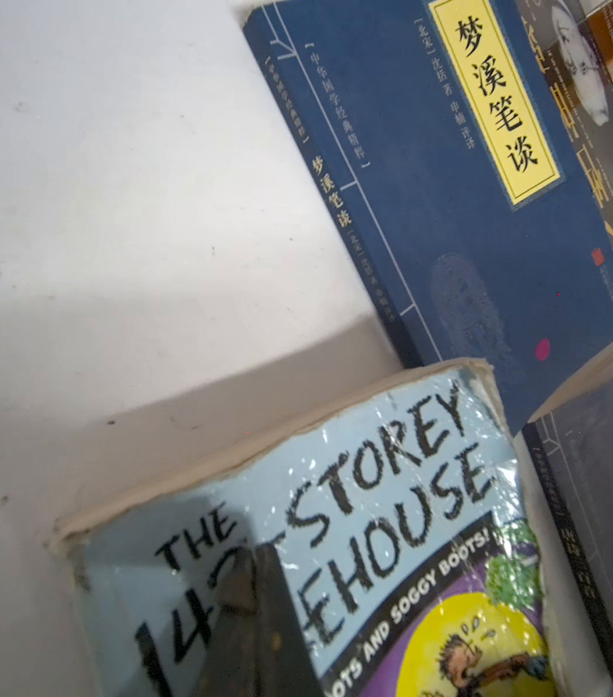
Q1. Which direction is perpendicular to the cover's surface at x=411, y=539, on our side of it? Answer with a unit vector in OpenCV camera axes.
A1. x=0.50, y=-0.15, z=-0.85

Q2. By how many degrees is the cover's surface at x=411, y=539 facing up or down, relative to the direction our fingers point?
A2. 37° up

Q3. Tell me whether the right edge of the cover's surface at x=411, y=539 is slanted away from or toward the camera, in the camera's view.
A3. Away

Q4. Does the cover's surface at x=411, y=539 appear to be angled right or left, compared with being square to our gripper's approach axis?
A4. Right

